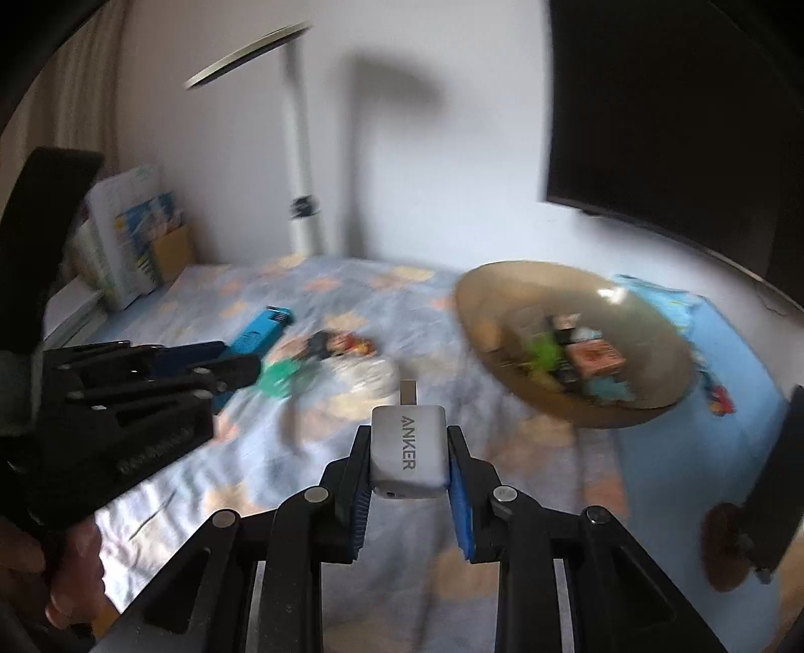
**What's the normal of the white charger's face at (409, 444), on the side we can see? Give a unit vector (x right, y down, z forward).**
x=-0.07, y=-0.66, z=-0.75

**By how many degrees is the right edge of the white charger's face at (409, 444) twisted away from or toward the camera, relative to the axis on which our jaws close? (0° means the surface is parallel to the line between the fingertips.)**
4° toward the camera.

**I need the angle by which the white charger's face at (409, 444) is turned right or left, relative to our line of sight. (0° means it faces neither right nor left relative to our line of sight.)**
3° left.

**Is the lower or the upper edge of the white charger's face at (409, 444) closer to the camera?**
The lower edge.

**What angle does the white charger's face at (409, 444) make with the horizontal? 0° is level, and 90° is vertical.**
15°.

